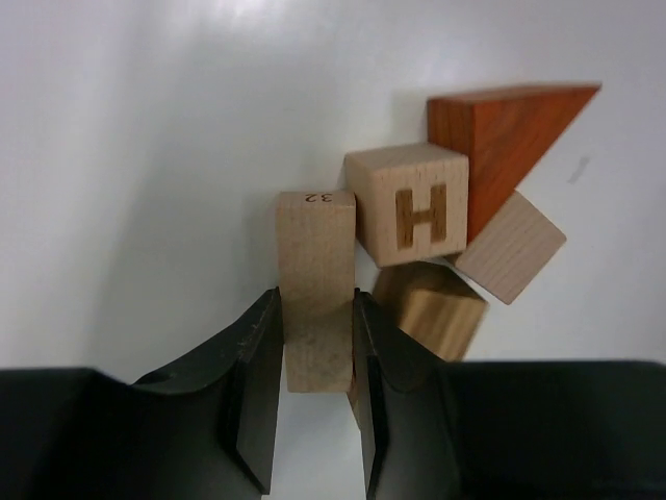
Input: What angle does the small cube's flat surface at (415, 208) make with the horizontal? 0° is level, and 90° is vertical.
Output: 5 deg
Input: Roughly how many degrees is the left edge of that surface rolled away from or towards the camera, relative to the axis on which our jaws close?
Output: 7 deg towards the camera
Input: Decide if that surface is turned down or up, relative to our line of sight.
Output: down
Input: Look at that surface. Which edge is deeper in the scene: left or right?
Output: the right edge
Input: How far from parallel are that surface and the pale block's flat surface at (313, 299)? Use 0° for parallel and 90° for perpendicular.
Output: 5 deg
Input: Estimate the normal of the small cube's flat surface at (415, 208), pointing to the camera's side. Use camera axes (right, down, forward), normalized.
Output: [0.12, 0.37, -0.92]
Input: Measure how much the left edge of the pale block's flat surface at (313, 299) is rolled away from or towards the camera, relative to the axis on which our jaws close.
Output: 3 deg towards the camera
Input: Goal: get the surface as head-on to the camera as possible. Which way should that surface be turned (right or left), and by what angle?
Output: turn it 1 deg left
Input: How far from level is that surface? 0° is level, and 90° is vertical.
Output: 9 deg
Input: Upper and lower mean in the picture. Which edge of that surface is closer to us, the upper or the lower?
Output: the upper edge
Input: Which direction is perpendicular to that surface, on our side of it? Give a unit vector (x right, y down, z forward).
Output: [0.06, 0.43, -0.90]
